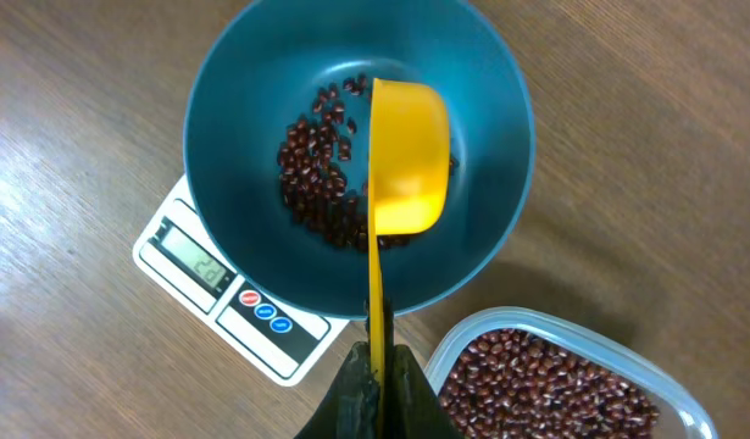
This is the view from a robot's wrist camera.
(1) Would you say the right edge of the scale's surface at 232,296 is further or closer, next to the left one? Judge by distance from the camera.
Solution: Closer
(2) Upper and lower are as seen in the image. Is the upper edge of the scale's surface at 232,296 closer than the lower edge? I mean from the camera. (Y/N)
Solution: Y
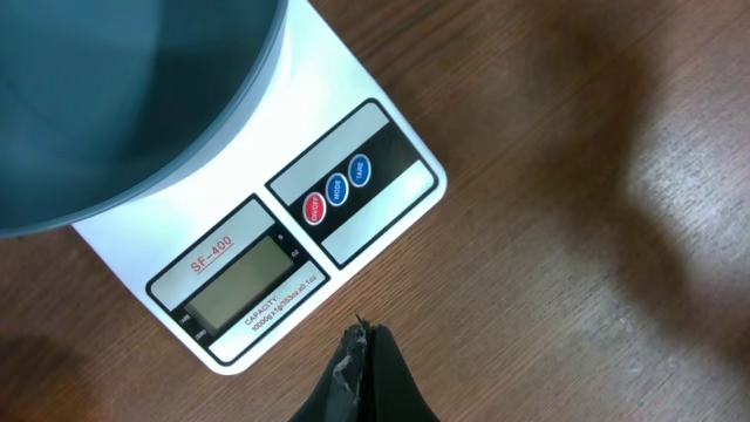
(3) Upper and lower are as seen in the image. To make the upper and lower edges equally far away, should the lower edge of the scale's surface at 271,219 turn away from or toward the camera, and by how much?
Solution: Turn it 5 degrees toward the camera
